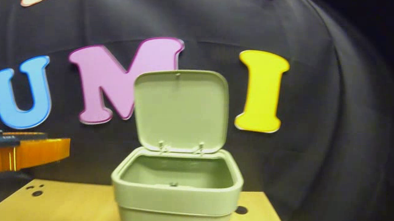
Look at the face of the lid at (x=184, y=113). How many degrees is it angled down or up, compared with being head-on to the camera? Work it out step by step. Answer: Normal (right, down, forward): x=0.00, y=0.18, z=-0.98
Result: 11 degrees down
